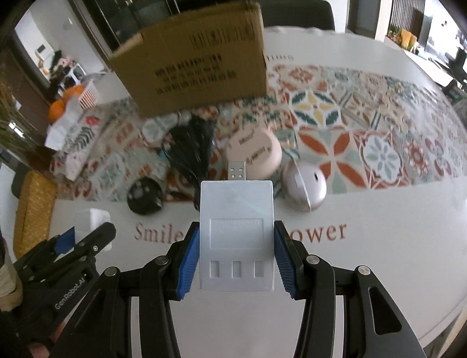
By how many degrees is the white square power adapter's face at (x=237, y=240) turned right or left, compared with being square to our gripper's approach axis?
3° left

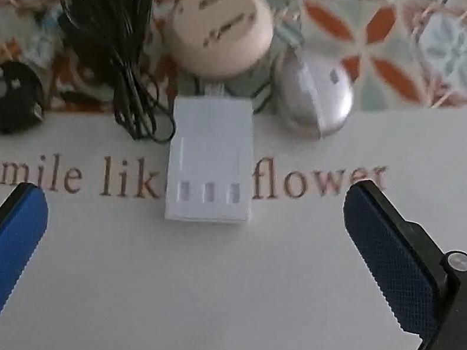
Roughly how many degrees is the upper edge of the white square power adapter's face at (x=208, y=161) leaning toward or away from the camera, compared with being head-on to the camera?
13° away

